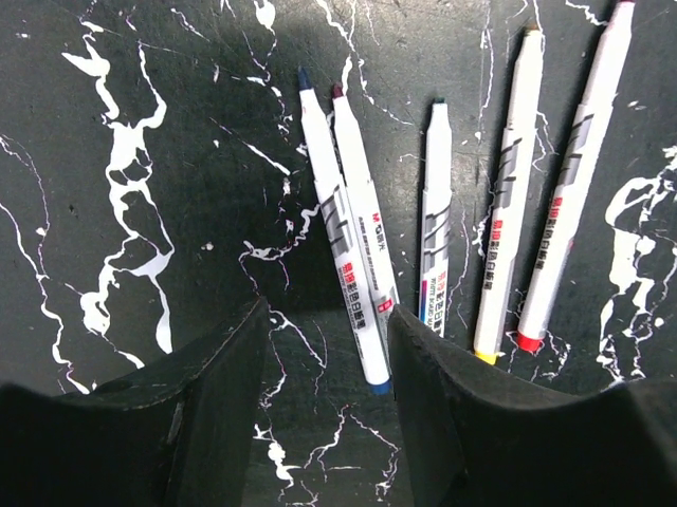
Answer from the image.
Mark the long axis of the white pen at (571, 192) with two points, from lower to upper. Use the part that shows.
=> (525, 350) and (627, 0)
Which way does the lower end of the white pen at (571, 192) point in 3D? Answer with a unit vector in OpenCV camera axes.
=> x=-0.05, y=0.91, z=0.41
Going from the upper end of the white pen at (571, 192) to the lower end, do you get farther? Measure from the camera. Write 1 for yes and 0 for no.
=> 1
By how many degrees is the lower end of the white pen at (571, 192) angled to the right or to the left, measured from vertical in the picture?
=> 16° left
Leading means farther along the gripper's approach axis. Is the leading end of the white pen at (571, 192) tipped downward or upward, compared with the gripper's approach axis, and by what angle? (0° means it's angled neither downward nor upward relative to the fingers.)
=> 65° up
